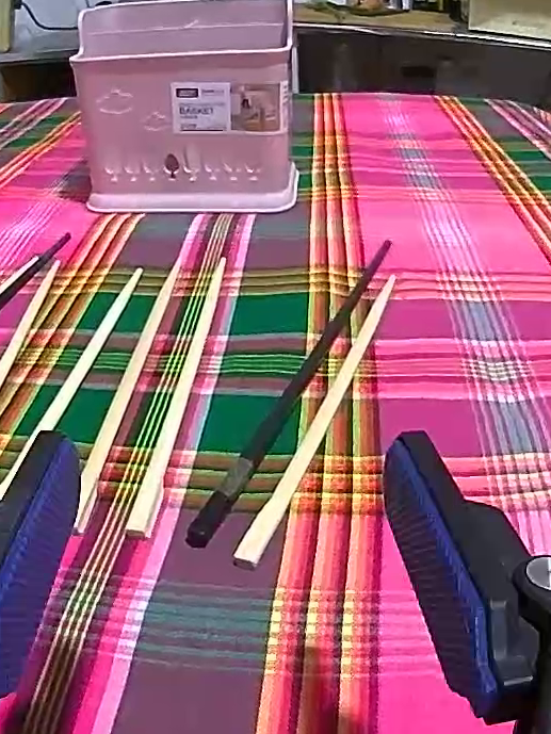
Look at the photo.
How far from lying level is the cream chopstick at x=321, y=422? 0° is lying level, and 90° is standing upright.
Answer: 0°
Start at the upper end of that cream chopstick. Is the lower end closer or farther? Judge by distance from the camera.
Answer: closer
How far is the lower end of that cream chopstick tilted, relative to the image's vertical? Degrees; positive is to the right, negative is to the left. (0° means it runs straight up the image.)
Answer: -27
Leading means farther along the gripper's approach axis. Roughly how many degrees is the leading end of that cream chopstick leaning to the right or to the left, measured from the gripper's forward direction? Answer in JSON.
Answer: {"direction": "right", "degrees": 26}
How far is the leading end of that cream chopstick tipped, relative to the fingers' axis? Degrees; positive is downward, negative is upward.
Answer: -15
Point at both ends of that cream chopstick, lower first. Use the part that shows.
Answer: x=243, y=566 and x=394, y=276
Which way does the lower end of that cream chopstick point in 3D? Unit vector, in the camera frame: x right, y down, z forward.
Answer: x=-0.37, y=0.55, z=-0.75
